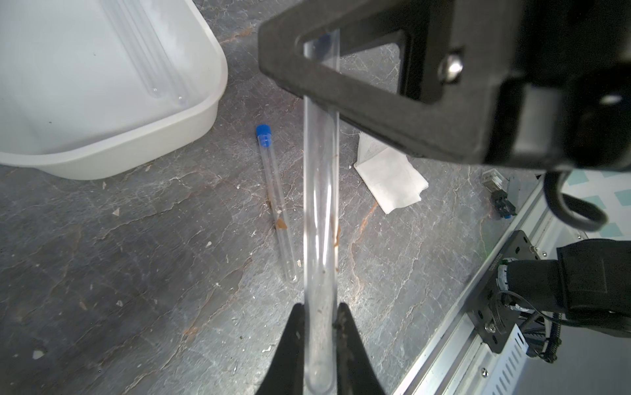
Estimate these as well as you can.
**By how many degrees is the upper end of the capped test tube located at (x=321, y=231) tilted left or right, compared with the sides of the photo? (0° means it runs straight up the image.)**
1 deg right

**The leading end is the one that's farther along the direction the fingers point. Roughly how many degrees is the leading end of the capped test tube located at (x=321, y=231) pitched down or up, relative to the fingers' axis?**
61 deg up

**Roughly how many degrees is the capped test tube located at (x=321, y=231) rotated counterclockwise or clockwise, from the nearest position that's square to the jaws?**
2 deg clockwise

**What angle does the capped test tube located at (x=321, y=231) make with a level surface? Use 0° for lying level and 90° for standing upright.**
15 deg

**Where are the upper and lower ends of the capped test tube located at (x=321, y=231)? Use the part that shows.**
(x=324, y=96) and (x=318, y=394)

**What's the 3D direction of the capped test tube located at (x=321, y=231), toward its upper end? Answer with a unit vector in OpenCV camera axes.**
(0.02, -1.00, 0.02)

